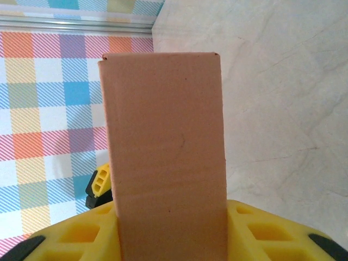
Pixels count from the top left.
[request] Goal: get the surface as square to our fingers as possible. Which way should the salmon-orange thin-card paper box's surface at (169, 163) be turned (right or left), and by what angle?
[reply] Turn it 9° left
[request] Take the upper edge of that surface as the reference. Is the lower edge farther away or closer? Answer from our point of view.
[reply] Farther away
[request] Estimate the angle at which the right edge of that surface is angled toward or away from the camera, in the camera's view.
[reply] 7° away
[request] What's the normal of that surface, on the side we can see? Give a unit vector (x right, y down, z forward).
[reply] (0.14, 0.10, -0.98)
